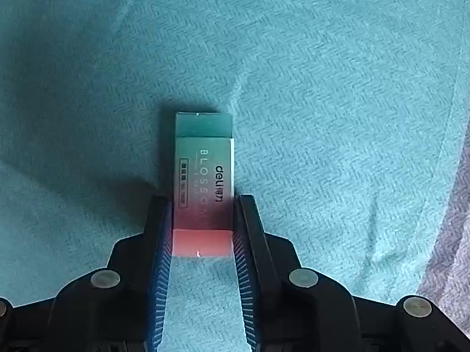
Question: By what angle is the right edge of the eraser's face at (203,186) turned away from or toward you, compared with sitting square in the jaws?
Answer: Toward by 1 degree.

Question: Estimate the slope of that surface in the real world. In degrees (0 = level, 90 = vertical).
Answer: 8 degrees.

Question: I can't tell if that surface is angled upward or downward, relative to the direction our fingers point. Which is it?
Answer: Up.

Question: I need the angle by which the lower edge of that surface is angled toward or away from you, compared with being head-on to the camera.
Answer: Toward by 4 degrees.

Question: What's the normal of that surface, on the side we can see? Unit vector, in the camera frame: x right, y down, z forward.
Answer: (0.08, -0.10, -0.99)

